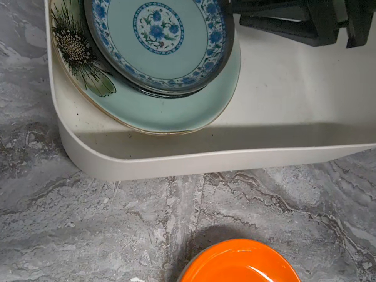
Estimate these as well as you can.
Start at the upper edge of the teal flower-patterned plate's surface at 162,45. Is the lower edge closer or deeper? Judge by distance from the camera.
Closer
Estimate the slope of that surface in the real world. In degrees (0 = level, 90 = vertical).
4°
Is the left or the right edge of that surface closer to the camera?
The left edge
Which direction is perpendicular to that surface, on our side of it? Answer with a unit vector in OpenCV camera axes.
x=0.42, y=-0.34, z=-0.84
